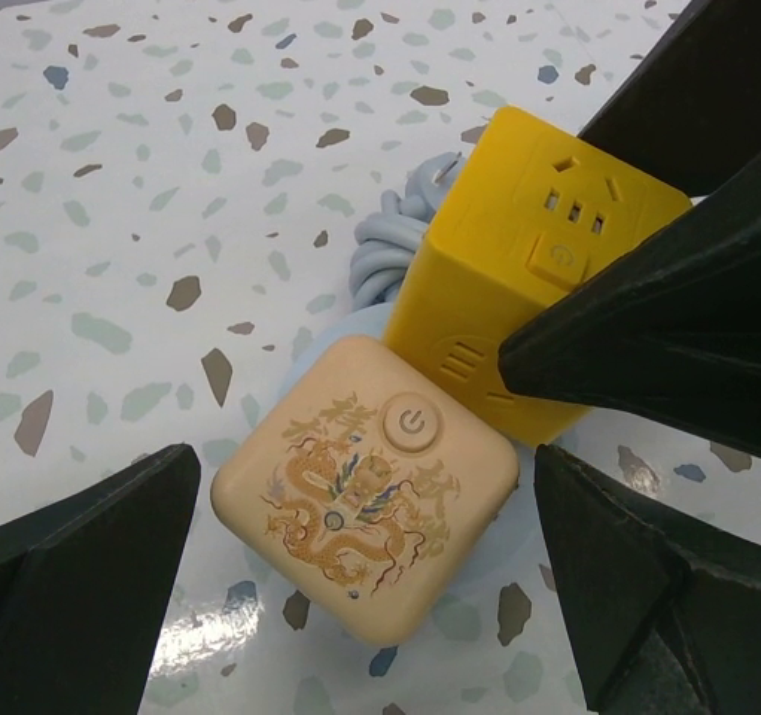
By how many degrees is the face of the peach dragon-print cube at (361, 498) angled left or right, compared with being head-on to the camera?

1° left

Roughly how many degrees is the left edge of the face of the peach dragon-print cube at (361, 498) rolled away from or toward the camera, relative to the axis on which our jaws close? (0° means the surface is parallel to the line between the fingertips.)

1° toward the camera

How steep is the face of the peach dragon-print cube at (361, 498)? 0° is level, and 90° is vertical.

8°

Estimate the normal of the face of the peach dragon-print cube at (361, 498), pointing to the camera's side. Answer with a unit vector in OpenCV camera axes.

x=0.01, y=-0.33, z=-0.94

